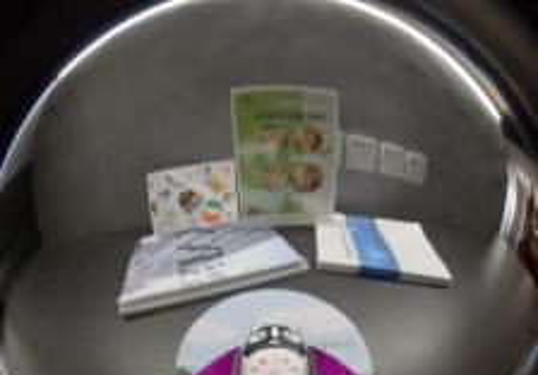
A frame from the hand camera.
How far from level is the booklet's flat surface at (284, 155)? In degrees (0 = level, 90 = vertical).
90 deg
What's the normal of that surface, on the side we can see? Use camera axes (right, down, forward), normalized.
(0.04, 0.24, -0.97)
